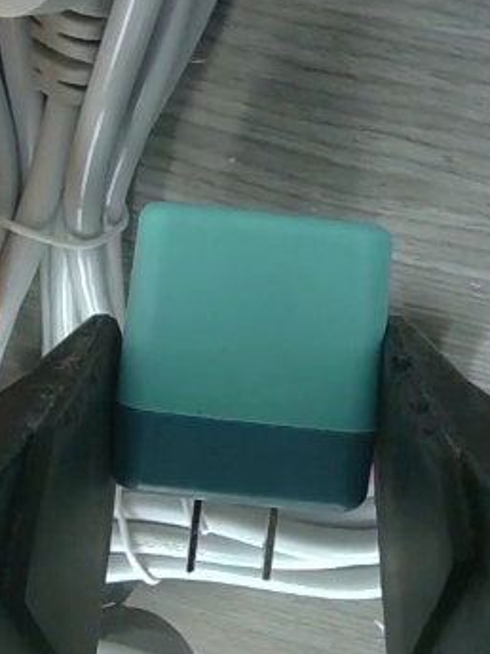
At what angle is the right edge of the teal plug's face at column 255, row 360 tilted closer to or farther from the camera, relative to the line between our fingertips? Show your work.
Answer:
Normal (right, down, forward): (-0.03, 0.11, -0.99)
Line between the fingertips: (1.00, 0.00, -0.01)
Result: Closer by 2 degrees
